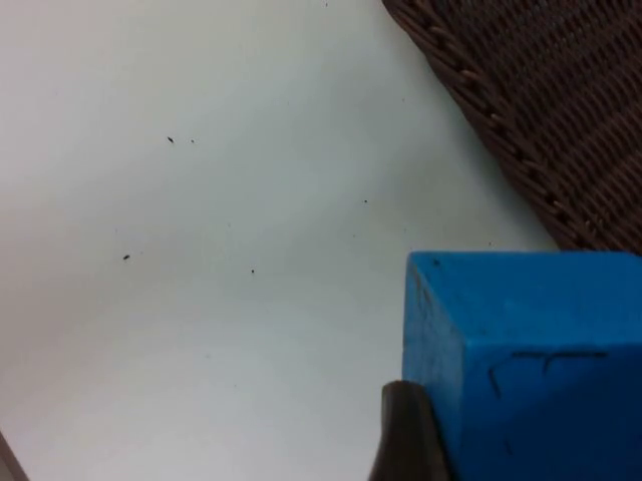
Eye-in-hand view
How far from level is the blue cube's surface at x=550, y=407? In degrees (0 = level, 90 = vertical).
15°
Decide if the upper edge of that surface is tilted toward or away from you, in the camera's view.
toward
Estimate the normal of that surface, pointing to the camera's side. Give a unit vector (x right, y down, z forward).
(0.04, 0.13, -0.99)
